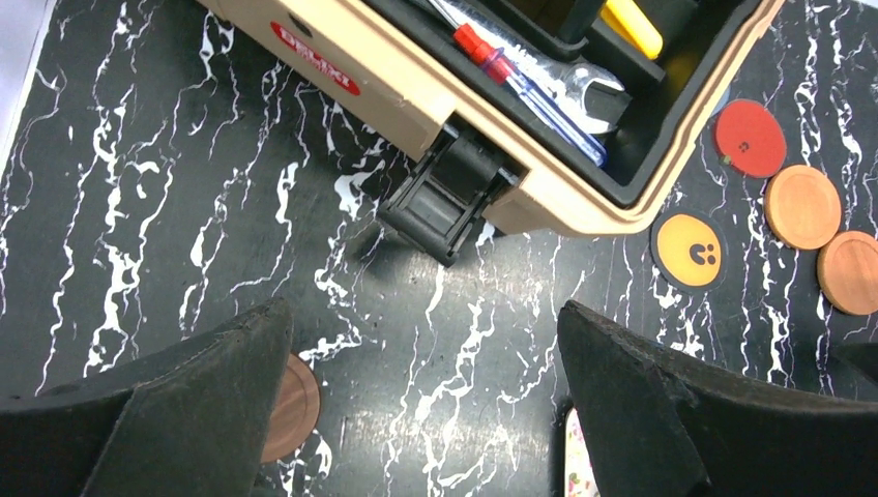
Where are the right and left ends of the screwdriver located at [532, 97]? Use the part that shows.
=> [605, 163] and [456, 29]
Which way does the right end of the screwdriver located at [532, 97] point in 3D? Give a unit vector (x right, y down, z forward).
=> (0.75, 0.66, 0.03)
